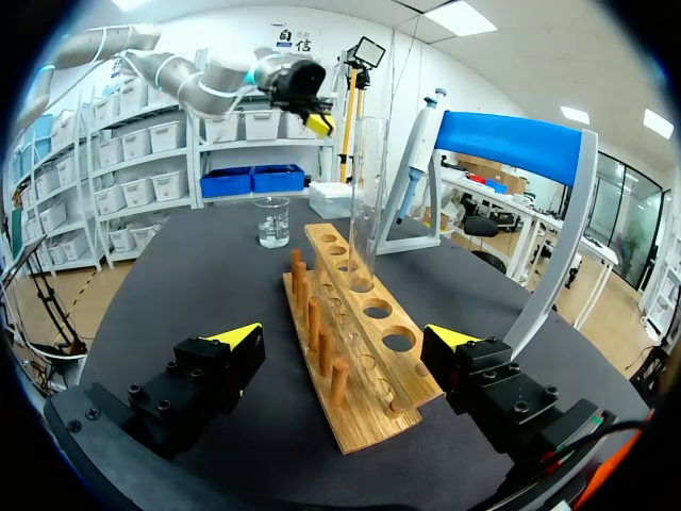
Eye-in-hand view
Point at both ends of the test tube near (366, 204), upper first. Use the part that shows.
(372, 116) and (358, 292)
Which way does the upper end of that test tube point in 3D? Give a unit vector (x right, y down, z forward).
(0.03, -0.88, -0.48)
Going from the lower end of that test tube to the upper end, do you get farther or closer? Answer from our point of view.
closer
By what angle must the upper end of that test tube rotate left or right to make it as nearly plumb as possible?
turn it right by 2 degrees
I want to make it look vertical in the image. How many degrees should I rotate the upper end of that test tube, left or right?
turn it left by 4 degrees
